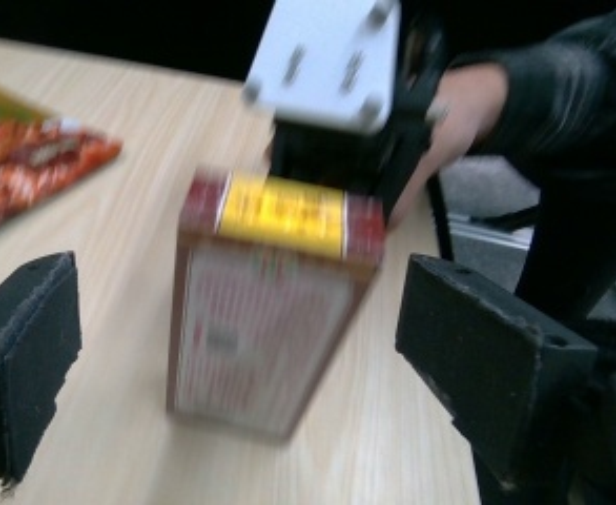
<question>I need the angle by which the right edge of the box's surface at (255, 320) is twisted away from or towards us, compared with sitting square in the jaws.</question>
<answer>12 deg towards us</answer>
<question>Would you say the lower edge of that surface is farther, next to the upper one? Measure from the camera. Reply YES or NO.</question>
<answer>YES</answer>
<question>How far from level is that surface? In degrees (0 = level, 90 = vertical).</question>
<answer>89 deg</answer>
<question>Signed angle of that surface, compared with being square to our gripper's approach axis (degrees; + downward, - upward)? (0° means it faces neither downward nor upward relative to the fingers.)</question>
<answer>28</answer>
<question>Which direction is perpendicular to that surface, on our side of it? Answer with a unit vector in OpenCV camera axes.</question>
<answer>(-0.05, 0.70, -0.71)</answer>
